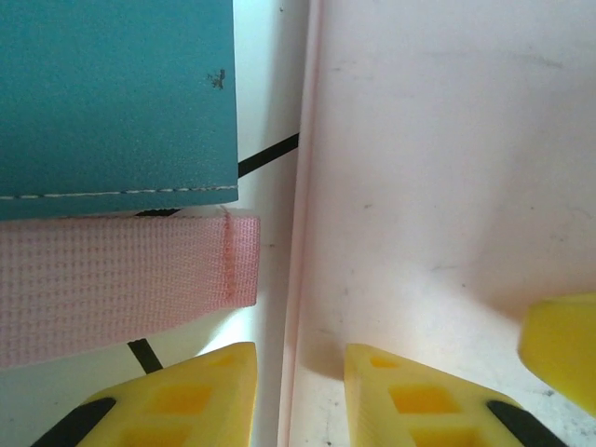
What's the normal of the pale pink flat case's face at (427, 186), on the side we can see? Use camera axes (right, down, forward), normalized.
[-0.12, 0.06, -0.99]

